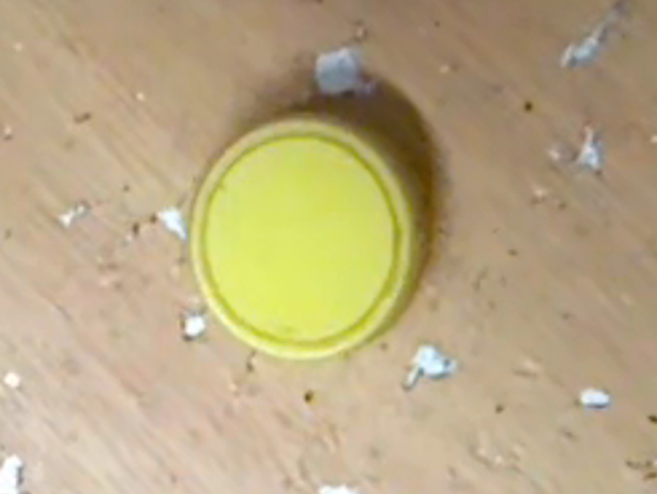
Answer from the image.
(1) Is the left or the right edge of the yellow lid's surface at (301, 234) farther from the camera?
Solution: Left.
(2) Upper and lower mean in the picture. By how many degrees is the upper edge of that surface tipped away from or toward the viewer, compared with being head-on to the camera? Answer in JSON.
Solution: {"direction": "toward", "degrees": 6}
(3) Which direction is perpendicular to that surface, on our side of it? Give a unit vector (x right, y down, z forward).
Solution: [-0.16, 0.10, -0.98]
